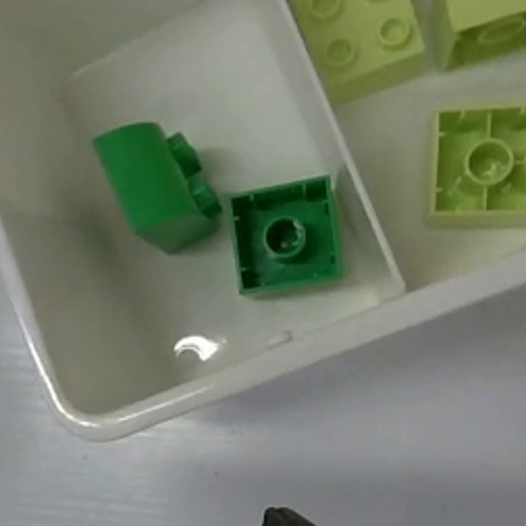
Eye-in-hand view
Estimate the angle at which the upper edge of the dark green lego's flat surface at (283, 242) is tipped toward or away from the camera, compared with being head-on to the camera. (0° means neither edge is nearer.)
away from the camera by 5°

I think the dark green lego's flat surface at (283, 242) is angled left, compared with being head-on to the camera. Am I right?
yep

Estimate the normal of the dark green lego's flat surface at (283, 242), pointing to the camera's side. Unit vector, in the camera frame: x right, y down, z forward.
(-0.22, -0.07, -0.97)

